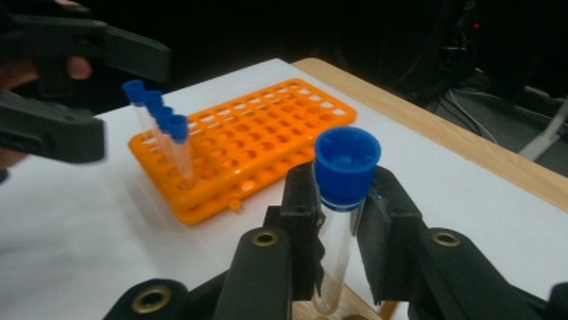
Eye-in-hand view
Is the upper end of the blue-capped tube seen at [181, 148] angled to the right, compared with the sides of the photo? No
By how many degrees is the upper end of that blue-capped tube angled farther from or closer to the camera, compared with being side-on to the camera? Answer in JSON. {"direction": "closer", "degrees": 45}
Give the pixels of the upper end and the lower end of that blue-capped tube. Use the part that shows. [176, 115] and [186, 180]
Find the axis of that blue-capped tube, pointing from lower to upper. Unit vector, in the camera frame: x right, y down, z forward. x=0.14, y=-0.68, z=-0.72
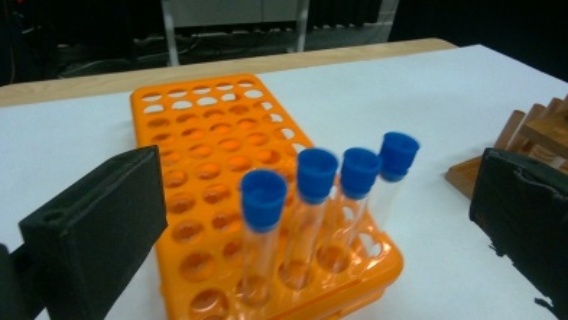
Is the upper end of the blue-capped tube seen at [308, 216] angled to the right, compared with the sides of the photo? Yes
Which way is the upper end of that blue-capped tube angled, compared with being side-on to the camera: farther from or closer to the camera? Closer
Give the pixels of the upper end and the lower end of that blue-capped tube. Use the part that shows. [322, 149] and [292, 288]
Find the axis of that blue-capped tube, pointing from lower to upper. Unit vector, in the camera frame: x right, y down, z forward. x=0.09, y=-0.76, z=-0.65
